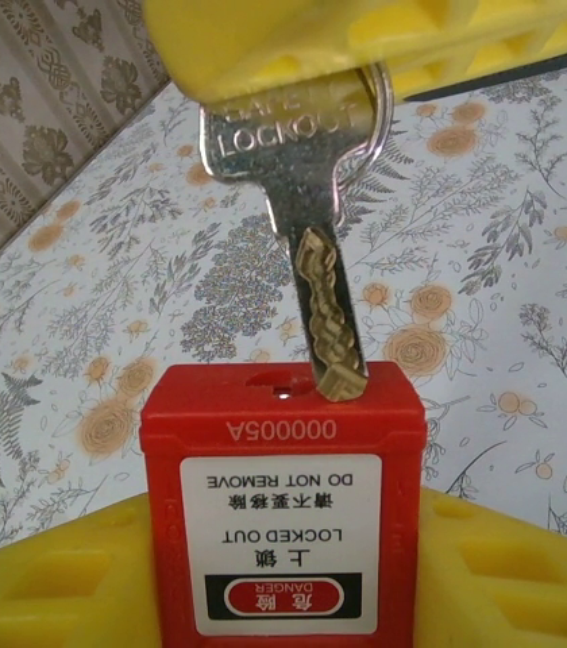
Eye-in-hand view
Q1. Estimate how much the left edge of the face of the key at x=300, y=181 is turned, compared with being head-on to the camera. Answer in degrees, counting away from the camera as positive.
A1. 3

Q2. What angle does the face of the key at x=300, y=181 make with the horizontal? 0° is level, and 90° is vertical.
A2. 49°

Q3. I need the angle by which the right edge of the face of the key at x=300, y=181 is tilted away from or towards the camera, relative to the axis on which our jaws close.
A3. 5° towards the camera

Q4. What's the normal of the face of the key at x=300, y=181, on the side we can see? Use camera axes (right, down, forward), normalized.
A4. x=-0.08, y=0.19, z=-0.98

